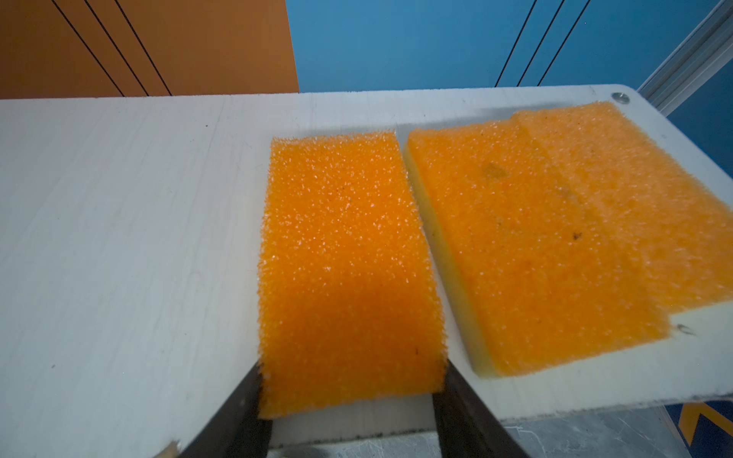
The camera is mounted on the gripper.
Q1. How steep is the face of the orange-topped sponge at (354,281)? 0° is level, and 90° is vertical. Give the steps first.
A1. Normal (right, down, forward): [0.06, -0.49, -0.87]
Up: [0.05, -0.52, -0.85]
Result: 2 deg

